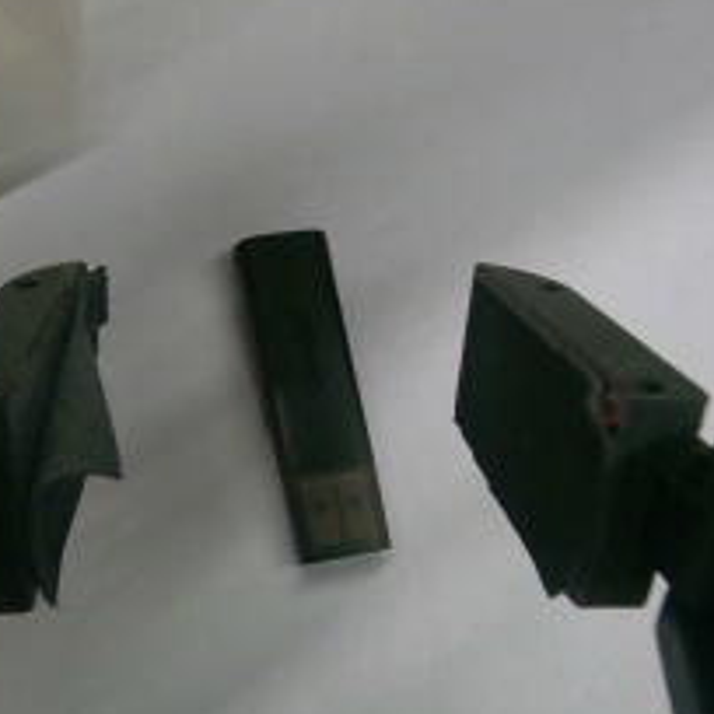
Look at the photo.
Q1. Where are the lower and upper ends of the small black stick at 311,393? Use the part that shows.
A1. 344,557 and 278,233

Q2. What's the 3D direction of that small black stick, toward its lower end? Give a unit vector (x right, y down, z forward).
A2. (0.21, 0.95, -0.22)

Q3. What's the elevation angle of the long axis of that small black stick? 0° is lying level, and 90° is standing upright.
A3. 3 deg

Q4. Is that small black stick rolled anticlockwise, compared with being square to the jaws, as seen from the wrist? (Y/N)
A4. Y

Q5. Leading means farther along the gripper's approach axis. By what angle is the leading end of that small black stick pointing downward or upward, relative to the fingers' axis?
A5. Up by 59 deg

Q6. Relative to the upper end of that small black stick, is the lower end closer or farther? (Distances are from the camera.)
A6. Closer

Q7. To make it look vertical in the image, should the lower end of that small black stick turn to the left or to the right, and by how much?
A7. Turn it left by 11 deg

